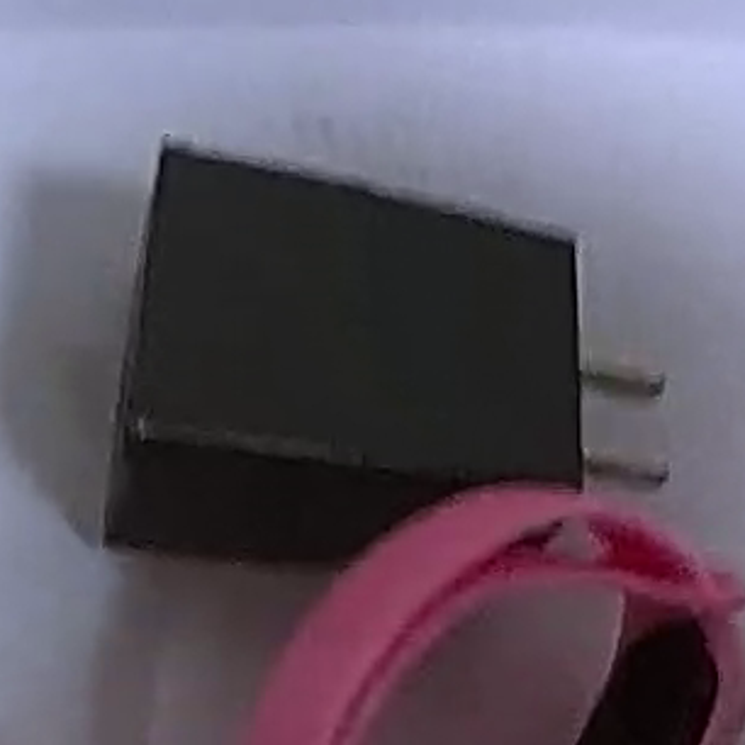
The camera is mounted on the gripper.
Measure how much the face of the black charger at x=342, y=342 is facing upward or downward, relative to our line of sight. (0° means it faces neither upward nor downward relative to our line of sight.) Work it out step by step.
Normal (right, down, forward): (0.29, -0.48, -0.83)
Result: Up by 31 degrees.
